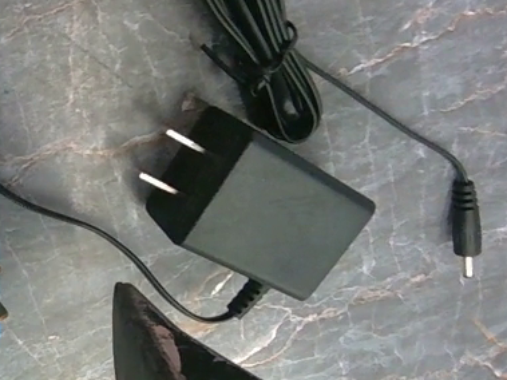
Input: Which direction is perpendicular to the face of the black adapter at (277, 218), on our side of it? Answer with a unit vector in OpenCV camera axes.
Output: x=0.49, y=0.40, z=-0.78
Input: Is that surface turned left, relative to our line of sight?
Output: No.
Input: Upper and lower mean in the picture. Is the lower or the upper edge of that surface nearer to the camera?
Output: The upper edge.
